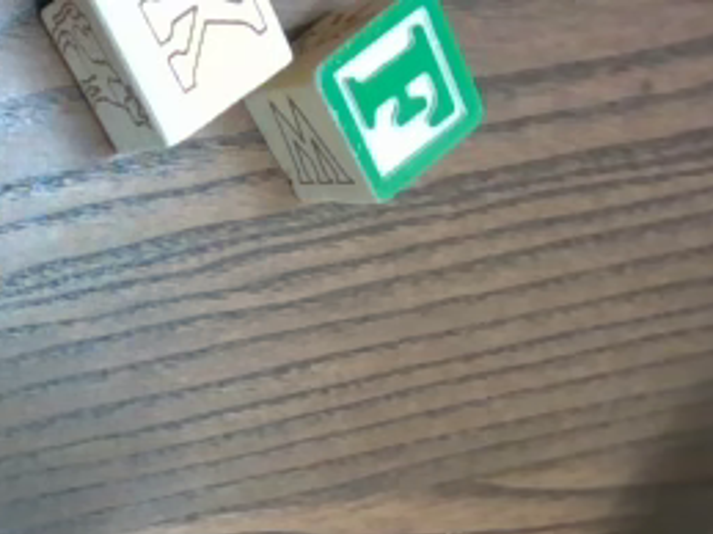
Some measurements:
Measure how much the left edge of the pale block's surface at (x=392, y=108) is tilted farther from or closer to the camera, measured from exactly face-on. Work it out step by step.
Normal (right, down, forward): (0.55, 0.09, -0.83)
Result: 35 deg closer
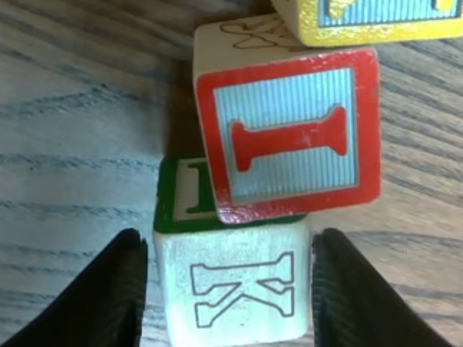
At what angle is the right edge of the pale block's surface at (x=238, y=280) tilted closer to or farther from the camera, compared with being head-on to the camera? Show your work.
Normal (right, down, forward): (0.09, 0.39, -0.91)
Result: 7 deg farther
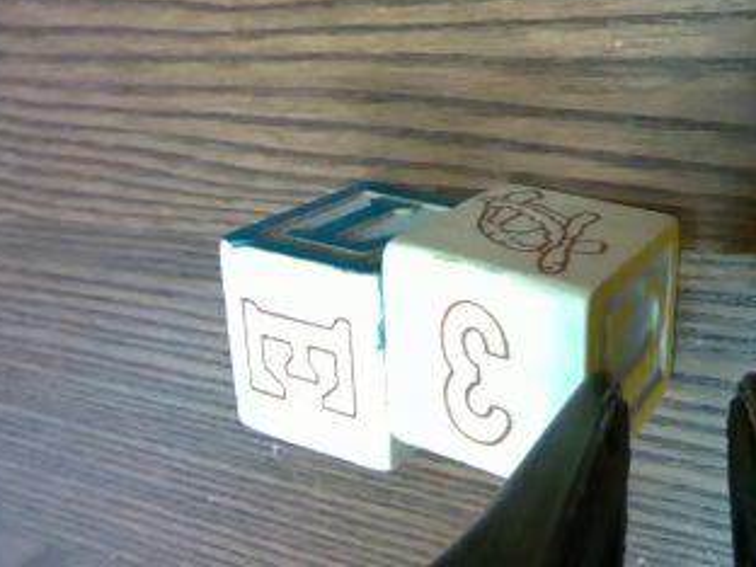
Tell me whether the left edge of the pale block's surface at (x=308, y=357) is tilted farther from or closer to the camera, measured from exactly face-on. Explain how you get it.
Normal (right, down, forward): (-0.64, 0.36, -0.68)
Result: Farther
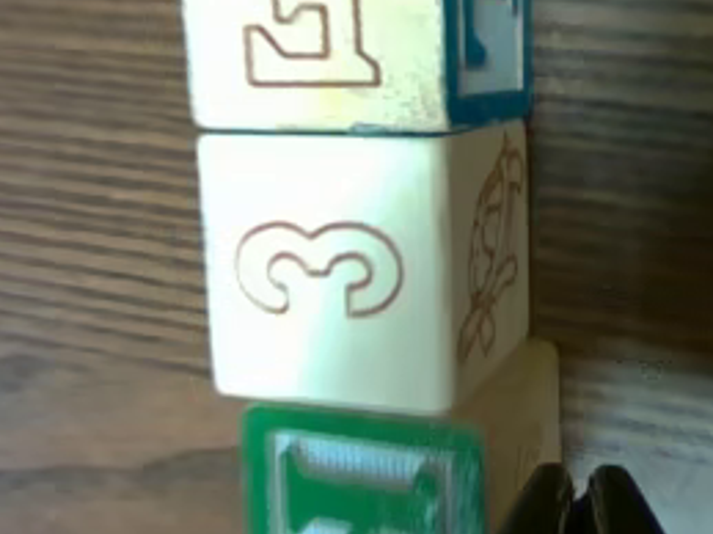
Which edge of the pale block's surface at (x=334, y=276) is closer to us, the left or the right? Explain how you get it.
Normal (right, down, forward): (-0.44, 0.22, -0.87)
Result: Right
